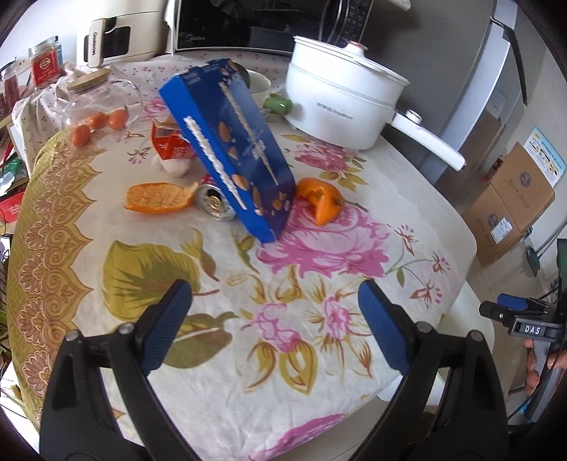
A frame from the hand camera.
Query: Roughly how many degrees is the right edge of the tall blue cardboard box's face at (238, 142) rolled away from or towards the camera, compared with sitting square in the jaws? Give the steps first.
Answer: Normal (right, down, forward): x=0.89, y=-0.06, z=-0.45
Line between the fingertips: x=1.00, y=0.01, z=0.06
Result: Away by 60°.
